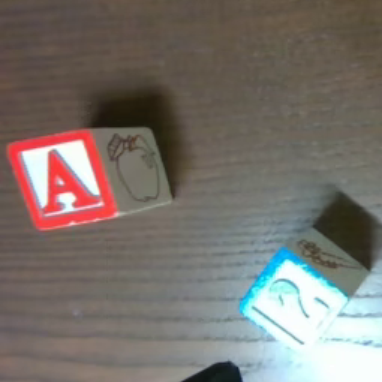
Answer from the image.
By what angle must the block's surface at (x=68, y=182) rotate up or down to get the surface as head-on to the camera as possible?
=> Turn it 9 deg up.
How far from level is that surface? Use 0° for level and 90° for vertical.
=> 1 deg.
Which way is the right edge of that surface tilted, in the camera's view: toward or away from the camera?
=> Toward the camera.
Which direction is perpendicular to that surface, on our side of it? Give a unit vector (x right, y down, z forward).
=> [-0.50, 0.13, -0.86]
